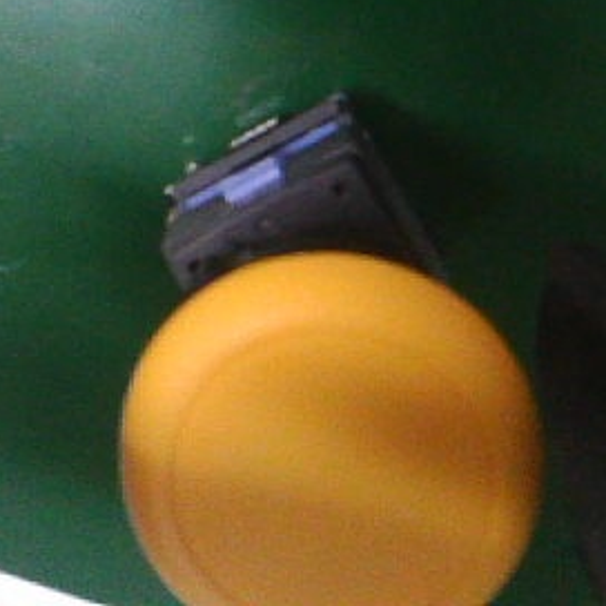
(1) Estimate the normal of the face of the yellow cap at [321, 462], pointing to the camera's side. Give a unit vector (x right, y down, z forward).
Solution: x=-0.01, y=0.27, z=-0.96
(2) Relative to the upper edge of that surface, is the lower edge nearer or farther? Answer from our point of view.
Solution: Farther
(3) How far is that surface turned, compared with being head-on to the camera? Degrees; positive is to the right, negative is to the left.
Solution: 0
